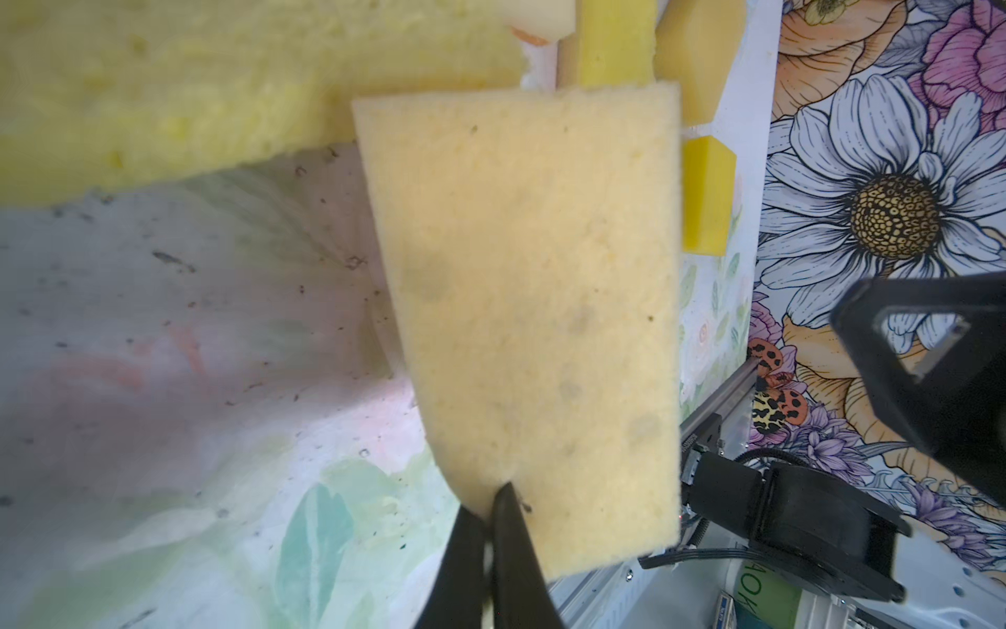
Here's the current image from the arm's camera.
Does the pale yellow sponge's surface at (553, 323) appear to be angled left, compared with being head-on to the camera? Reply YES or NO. NO
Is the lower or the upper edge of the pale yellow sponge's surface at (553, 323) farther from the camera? Lower
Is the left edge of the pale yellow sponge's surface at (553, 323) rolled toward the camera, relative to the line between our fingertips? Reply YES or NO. YES
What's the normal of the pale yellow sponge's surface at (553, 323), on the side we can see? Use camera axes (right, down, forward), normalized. x=0.24, y=0.19, z=-0.95
